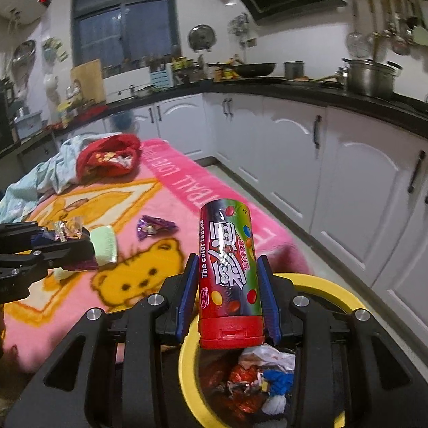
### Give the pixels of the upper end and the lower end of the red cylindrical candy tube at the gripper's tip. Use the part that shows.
[226, 198] and [231, 349]

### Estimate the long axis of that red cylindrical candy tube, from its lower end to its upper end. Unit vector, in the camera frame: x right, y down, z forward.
(0.01, -0.80, 0.59)

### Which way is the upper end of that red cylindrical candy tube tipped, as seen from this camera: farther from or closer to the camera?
farther from the camera

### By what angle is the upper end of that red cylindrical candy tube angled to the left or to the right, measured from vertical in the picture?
2 degrees to the left

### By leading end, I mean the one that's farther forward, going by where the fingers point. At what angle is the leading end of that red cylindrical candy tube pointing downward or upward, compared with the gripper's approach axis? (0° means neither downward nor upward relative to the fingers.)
37 degrees upward

